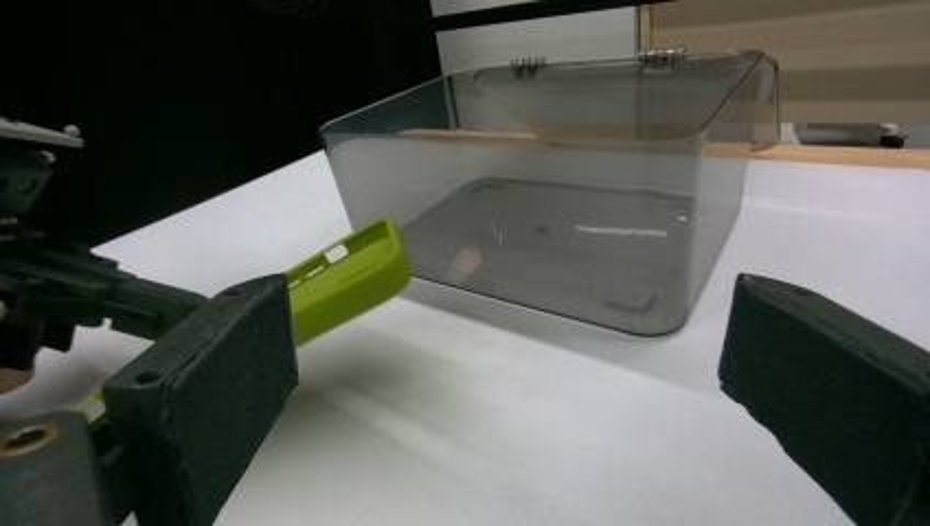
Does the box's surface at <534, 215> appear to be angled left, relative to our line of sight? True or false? True
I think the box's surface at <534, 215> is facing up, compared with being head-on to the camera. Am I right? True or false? False
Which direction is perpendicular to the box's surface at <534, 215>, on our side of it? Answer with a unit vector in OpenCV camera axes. [-0.58, 0.49, -0.65]
